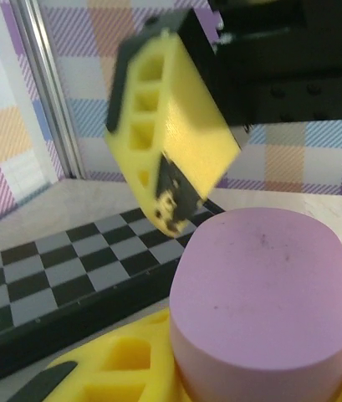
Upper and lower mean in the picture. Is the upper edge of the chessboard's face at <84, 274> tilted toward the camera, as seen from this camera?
No.
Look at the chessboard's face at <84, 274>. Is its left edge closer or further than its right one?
Further.
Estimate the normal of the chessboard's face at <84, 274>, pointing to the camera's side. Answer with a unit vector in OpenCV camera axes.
x=-0.12, y=-0.88, z=-0.47
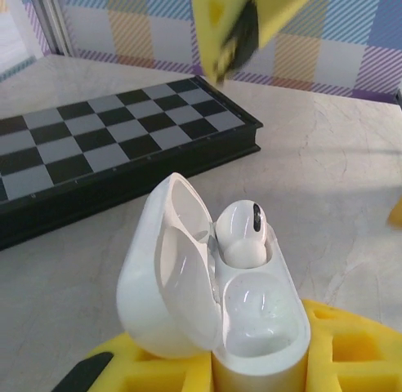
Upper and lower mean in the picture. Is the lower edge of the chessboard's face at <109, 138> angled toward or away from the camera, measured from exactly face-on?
Toward.
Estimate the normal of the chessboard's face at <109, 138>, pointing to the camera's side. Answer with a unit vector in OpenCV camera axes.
x=-0.04, y=-0.72, z=-0.70
